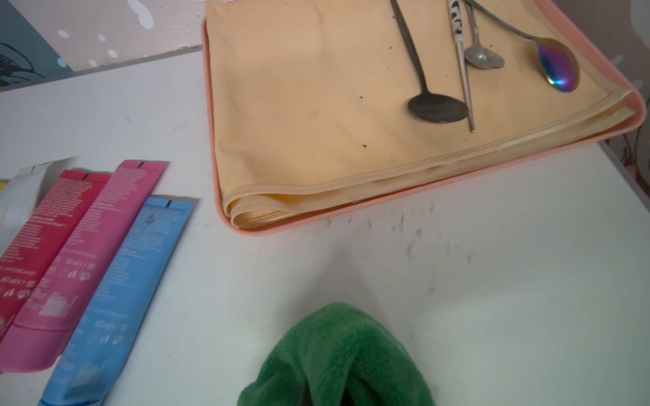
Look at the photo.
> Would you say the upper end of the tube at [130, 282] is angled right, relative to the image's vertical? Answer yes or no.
yes
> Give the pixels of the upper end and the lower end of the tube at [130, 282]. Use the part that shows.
[171, 195] and [71, 405]
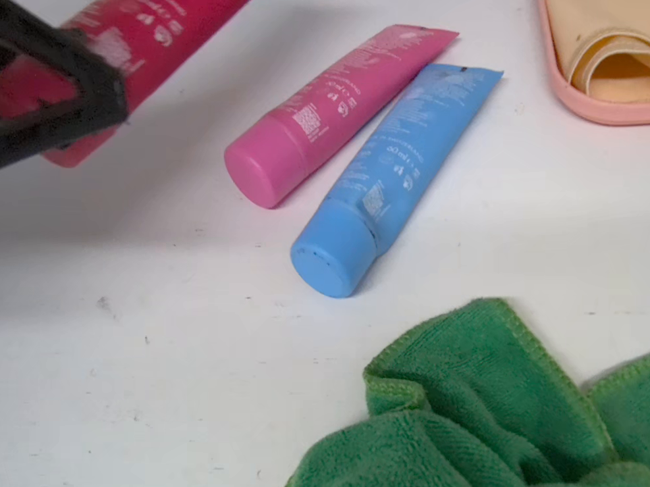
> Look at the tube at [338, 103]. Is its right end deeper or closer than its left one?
deeper
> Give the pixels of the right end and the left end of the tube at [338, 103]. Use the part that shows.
[448, 12] and [237, 186]
